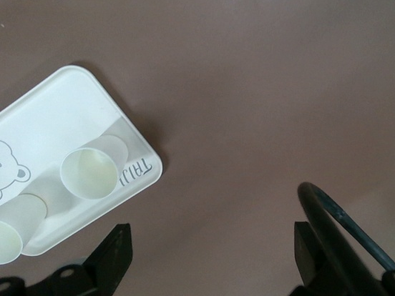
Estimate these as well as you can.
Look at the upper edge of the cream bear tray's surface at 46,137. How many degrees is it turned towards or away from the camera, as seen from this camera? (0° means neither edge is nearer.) towards the camera by 23 deg
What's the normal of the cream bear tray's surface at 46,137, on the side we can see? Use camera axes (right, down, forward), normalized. x=-0.04, y=0.38, z=-0.92
